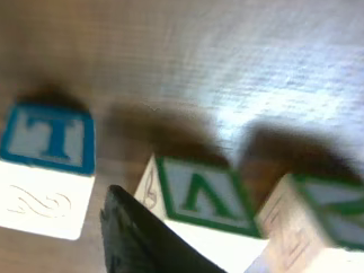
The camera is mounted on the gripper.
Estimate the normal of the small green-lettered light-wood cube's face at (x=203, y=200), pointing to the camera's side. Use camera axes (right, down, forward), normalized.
(0.32, -0.77, -0.55)
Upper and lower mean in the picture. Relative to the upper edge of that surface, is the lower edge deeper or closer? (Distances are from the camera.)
closer
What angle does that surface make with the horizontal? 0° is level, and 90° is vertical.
89 degrees
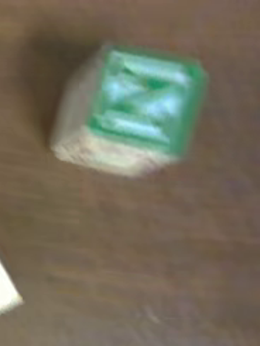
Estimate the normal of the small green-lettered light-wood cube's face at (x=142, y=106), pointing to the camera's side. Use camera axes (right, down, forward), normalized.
(0.38, -0.12, -0.92)
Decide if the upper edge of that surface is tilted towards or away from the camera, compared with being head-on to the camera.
away
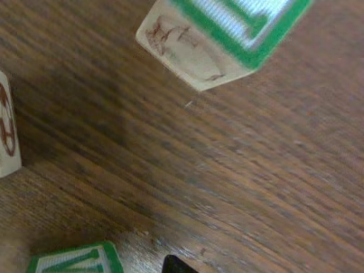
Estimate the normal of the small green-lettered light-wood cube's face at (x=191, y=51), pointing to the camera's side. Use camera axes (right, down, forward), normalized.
(-0.61, 0.76, -0.23)
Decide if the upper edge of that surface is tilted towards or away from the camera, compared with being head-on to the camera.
towards
